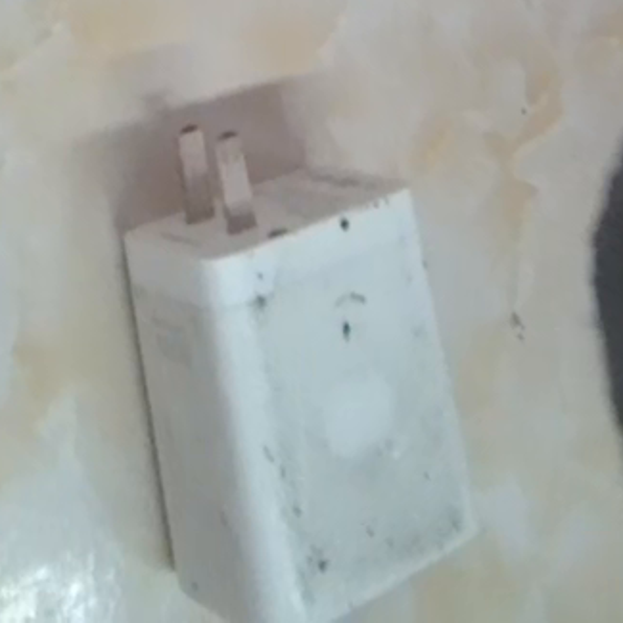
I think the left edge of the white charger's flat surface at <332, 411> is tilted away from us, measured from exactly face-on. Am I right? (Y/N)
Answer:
N
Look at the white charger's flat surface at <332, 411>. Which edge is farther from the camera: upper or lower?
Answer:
The lower edge
